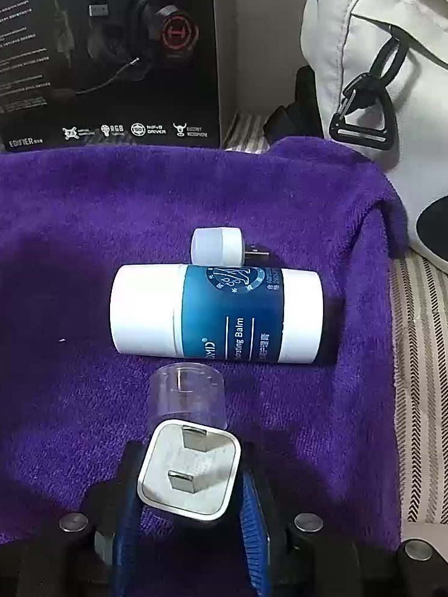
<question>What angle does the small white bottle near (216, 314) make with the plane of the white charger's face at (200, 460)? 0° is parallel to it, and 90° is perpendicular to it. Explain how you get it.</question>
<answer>Ends: right (323, 321); left (110, 309)
Axis, left to right (right, down, forward): x=1.00, y=0.05, z=-0.04
Other normal: x=0.03, y=-0.64, z=-0.77
Result: 2°</answer>
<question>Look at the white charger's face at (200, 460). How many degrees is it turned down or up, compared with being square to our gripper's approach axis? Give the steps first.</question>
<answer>Normal (right, down, forward): x=0.03, y=-0.64, z=-0.77
Fingers: x=-0.09, y=-0.09, z=0.99
Result: 45° up</answer>
